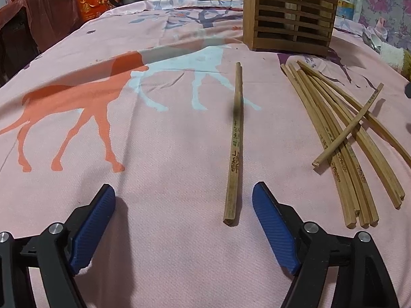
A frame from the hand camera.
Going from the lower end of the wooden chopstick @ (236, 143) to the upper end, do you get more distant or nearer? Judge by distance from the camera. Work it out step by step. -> Ends: upper (238, 62); lower (228, 224)
Axis, lower to upper (right, down, forward): x=0.15, y=-0.75, z=0.65
Result: More distant.
